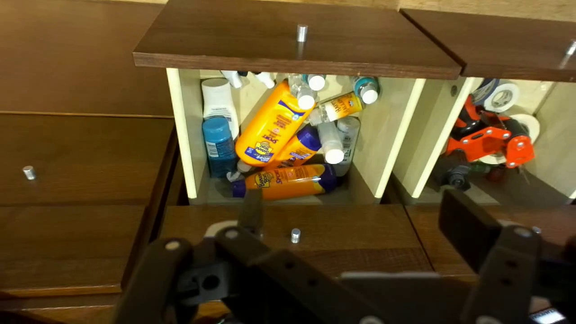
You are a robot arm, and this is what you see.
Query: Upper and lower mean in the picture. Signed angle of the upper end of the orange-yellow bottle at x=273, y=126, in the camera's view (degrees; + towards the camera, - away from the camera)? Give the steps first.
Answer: Ends: upper x=299, y=87; lower x=247, y=164
Axis, lower to upper (right, down, forward): [0.53, -0.71, -0.47]
Result: 25
